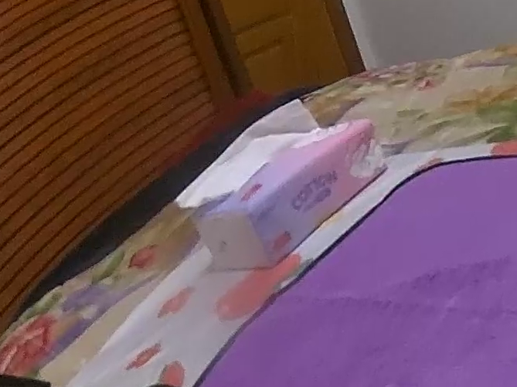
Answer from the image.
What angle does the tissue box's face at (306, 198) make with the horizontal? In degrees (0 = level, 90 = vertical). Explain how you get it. Normal (right, down, forward): x=0.58, y=-0.05, z=-0.81
Up: x=-0.45, y=-0.86, z=-0.23
Result: 88 degrees
